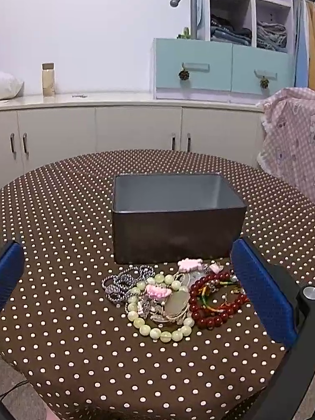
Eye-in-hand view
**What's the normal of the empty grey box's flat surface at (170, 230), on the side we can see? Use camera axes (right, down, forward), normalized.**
x=0.13, y=0.51, z=-0.85

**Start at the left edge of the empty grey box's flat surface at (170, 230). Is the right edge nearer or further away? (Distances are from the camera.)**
further away

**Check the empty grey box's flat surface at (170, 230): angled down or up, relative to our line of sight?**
down

